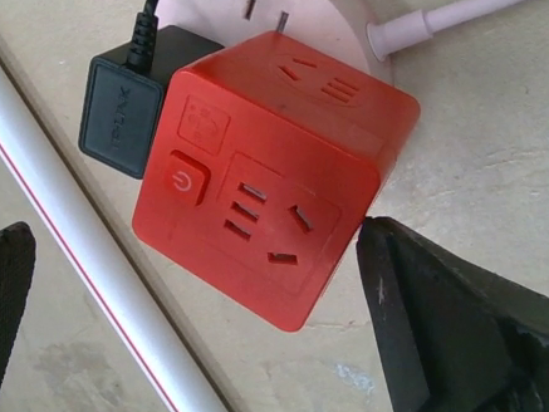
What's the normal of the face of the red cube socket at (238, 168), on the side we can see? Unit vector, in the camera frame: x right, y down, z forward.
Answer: [-0.34, 0.42, -0.84]
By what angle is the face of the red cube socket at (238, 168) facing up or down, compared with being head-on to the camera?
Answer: Down by 23 degrees.
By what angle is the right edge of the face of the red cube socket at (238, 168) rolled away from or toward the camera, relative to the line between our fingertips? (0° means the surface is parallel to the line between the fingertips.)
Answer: Toward by 25 degrees.
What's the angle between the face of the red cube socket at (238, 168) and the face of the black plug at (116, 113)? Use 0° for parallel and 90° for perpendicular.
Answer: 3 degrees.
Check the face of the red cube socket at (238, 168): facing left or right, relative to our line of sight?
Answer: Left.
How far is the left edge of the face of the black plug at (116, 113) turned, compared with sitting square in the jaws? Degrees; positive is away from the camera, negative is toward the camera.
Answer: 25
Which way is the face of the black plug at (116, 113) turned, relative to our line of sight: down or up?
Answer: Down.
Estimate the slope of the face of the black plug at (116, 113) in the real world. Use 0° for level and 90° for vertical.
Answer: 5 degrees.
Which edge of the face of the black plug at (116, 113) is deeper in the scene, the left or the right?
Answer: Left.
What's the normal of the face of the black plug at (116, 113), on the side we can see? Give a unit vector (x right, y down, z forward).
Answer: [-0.36, 0.37, -0.86]
